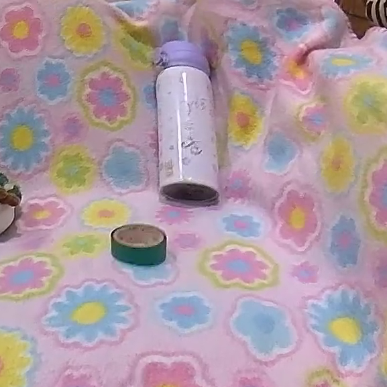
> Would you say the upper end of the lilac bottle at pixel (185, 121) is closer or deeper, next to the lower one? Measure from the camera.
Deeper
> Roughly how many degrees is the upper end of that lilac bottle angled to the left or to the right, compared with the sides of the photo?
3 degrees left
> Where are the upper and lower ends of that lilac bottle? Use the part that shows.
(178, 41) and (188, 203)
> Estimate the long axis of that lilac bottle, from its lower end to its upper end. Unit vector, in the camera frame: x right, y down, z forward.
[0.02, -0.93, 0.36]
